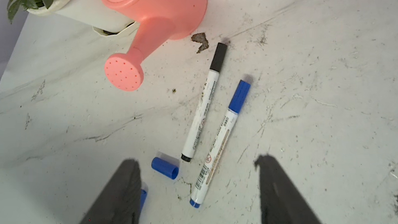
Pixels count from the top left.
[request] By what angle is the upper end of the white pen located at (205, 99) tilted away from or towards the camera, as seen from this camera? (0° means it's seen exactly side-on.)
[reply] towards by 3°
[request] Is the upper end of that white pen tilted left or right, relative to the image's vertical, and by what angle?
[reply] right by 18°
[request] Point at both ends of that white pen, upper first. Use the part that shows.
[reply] (223, 43) and (185, 161)
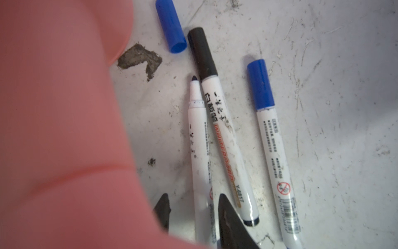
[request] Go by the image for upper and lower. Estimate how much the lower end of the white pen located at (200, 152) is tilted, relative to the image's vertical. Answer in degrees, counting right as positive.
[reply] 4
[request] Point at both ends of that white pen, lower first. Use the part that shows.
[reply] (207, 248) and (194, 75)
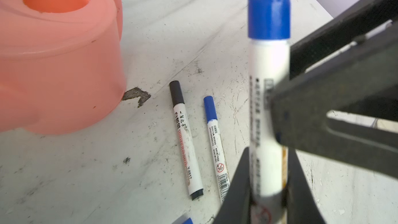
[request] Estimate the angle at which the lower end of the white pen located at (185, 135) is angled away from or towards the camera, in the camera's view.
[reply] towards by 21°
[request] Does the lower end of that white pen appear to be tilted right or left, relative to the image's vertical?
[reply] right
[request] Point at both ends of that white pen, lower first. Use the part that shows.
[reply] (197, 197) and (173, 80)
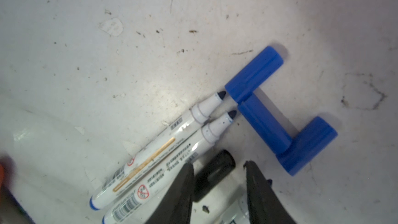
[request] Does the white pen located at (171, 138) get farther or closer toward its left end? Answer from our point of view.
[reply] farther
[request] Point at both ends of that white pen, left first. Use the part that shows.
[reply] (91, 207) and (225, 91)
